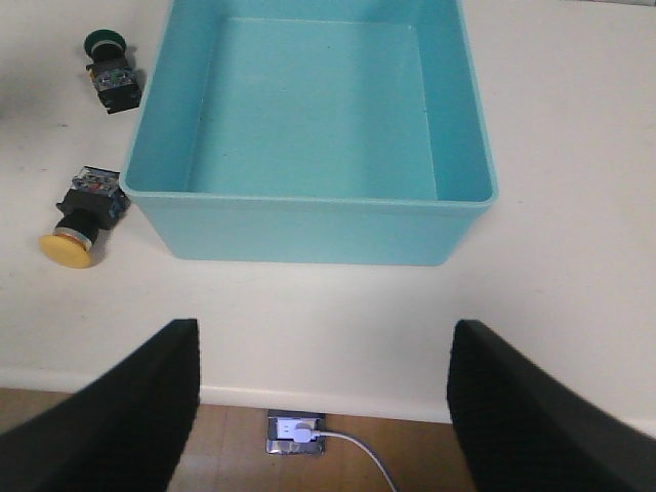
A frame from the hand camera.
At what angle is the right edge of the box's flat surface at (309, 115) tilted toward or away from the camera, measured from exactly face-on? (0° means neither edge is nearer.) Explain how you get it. Normal (right, down, forward): [0.05, -0.48, -0.88]
Result: 1 deg away
